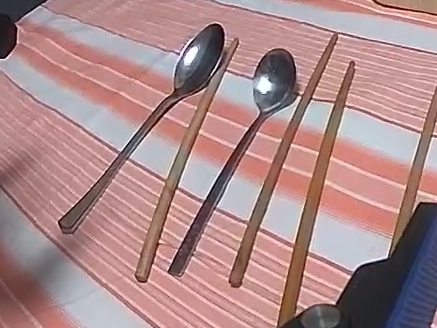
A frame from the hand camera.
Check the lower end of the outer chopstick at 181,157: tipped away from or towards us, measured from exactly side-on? Towards us.
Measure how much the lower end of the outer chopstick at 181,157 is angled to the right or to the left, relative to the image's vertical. To the left by 22°.
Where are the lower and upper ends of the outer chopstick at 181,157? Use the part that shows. 139,281 and 236,38
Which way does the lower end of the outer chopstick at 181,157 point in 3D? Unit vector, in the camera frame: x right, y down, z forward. [-0.27, 0.69, -0.67]
